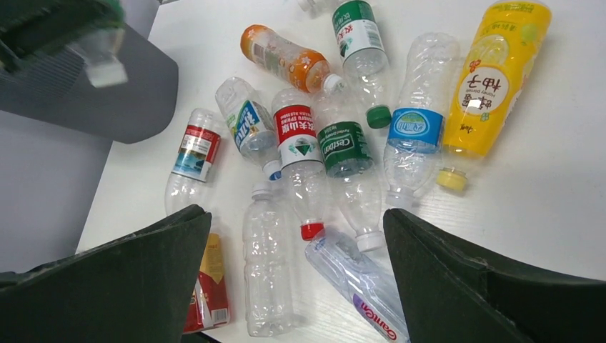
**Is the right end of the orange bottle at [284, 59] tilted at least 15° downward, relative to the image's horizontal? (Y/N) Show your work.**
Ends: right [323, 83]; left [242, 35]
Result: Y

